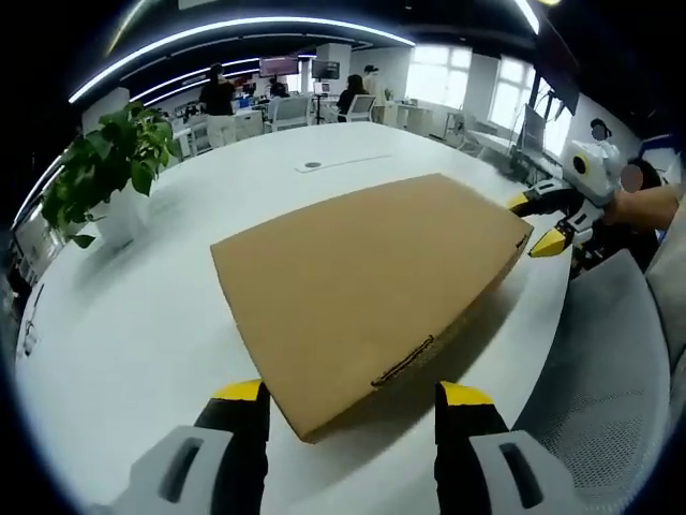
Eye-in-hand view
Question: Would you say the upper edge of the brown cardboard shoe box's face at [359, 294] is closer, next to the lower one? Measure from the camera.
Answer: No.

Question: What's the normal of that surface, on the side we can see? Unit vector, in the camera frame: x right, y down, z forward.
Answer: (0.01, -0.74, -0.67)

